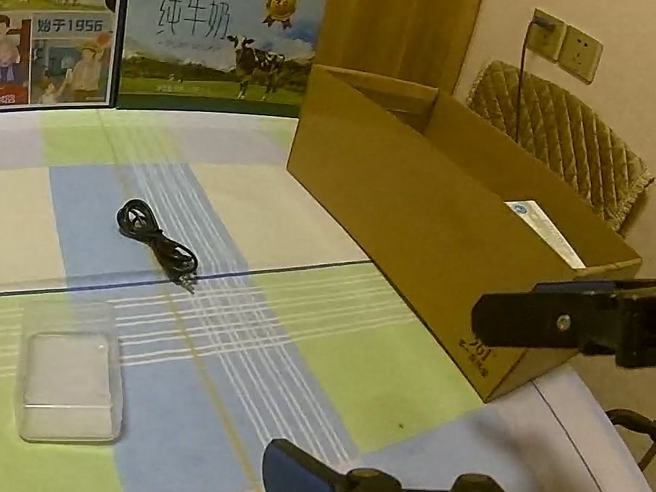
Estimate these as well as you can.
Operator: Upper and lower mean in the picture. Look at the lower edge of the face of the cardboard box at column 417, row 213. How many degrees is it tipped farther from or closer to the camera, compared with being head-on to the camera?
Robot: Farther by 4 degrees
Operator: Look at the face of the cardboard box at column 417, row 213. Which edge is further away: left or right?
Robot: Left
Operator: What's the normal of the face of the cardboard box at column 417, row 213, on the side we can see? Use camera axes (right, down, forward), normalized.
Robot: [-0.78, 0.09, -0.62]
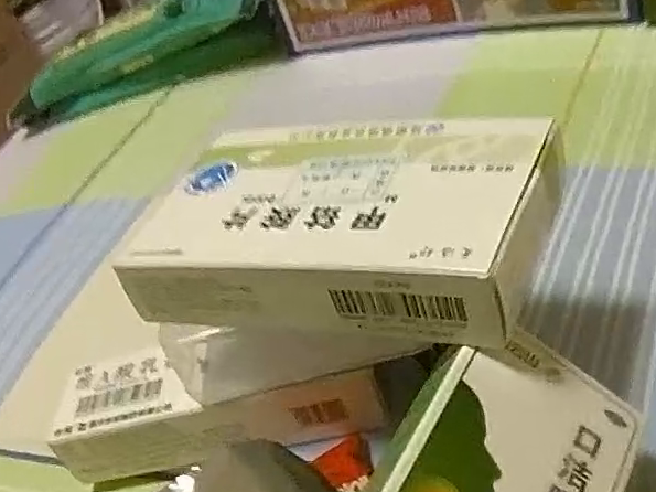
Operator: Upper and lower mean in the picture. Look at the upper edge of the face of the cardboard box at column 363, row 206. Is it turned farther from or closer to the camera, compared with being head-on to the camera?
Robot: Farther
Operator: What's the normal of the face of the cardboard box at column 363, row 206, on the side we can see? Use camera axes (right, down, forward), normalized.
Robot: [-0.28, -0.75, -0.60]
